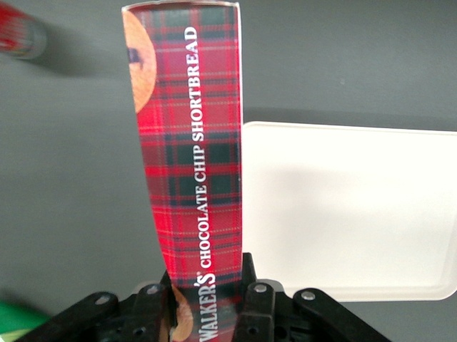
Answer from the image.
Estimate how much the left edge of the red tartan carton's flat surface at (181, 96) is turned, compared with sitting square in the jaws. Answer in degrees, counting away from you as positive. -3
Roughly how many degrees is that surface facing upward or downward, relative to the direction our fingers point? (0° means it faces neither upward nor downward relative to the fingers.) Down by 14 degrees.
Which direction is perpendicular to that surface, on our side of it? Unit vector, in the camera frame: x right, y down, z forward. x=0.05, y=0.39, z=-0.92
